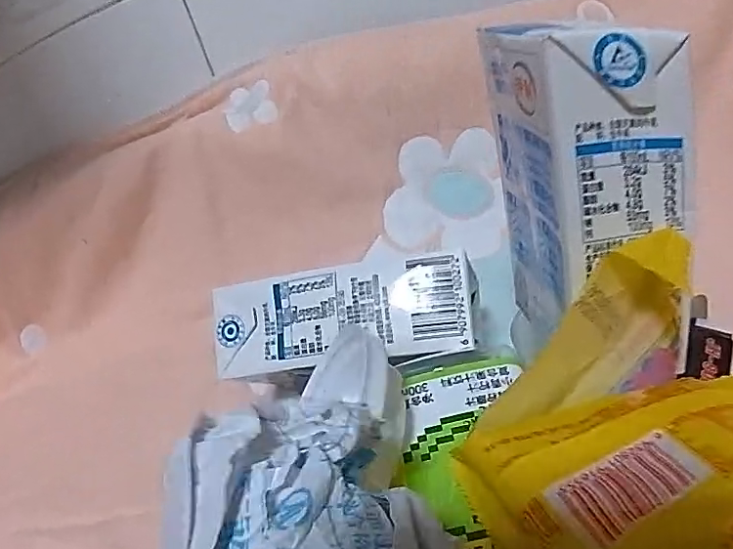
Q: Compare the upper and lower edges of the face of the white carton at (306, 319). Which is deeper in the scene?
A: The upper edge.
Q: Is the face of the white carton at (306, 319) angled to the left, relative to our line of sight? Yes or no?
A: Yes.
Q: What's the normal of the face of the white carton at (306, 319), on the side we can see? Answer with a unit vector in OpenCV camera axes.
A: [-0.30, -0.25, -0.92]
